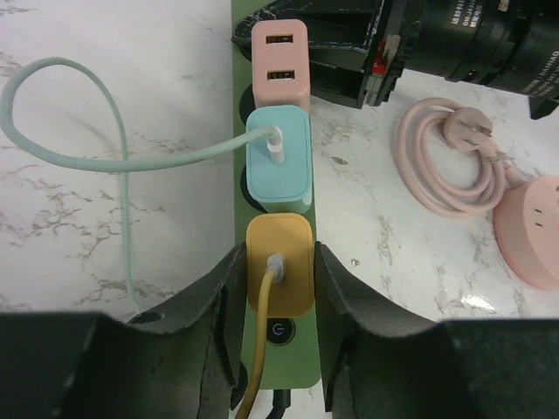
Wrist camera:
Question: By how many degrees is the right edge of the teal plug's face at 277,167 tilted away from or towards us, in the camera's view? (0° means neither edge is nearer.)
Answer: 6° towards us

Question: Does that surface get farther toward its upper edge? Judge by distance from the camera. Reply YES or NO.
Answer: YES

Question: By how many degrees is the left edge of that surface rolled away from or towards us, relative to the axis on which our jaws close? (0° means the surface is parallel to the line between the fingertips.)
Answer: 4° away from us

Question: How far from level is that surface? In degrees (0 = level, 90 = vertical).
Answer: 23°

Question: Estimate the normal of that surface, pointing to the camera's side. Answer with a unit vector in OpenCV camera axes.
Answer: [-0.09, -0.25, -0.96]

